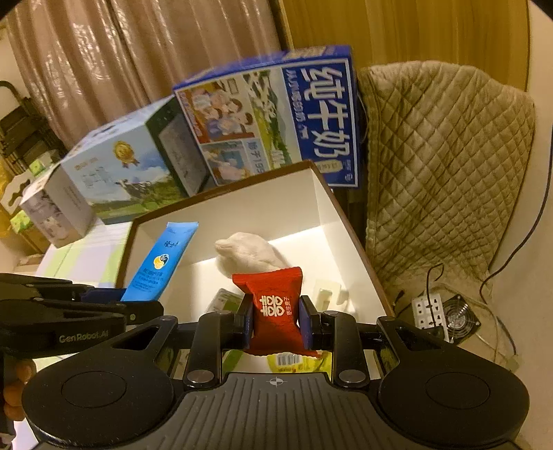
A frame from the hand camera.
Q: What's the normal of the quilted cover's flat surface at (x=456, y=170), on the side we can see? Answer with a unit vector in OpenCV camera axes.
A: x=-0.09, y=0.63, z=-0.77
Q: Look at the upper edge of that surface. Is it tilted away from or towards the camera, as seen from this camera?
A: towards
